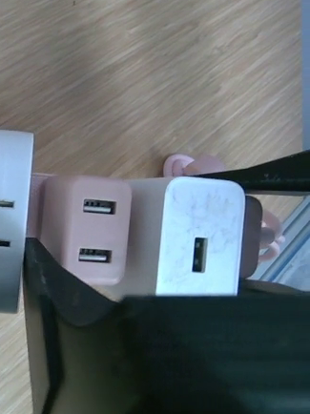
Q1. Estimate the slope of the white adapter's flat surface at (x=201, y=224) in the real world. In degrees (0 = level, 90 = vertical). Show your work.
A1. Normal (right, down, forward): x=0.49, y=0.05, z=-0.87
Up: x=0.79, y=0.23, z=-0.57
Result: 27°.

